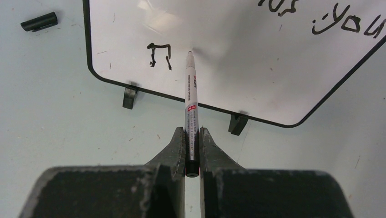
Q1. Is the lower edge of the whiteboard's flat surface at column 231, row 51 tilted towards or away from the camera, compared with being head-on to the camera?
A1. Away from the camera

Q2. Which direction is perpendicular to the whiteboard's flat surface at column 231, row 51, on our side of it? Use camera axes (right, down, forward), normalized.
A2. (-0.04, 0.68, -0.73)

